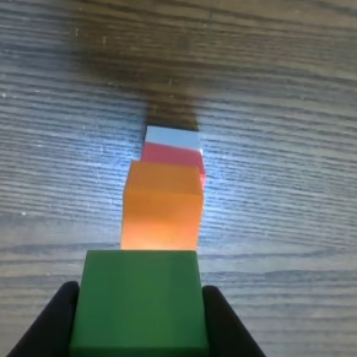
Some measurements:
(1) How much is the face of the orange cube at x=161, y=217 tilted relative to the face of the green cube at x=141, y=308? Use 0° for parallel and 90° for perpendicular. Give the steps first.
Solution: Normal (right, down, forward): [0.09, 0.23, -0.97]
Other normal: [0.04, -0.80, -0.59]
Result: 67°
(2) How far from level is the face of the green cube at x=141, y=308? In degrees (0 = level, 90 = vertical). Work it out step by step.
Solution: Normal (right, down, forward): [0.04, -0.80, -0.59]
Up: [0.03, 0.38, -0.93]
Result: 76°
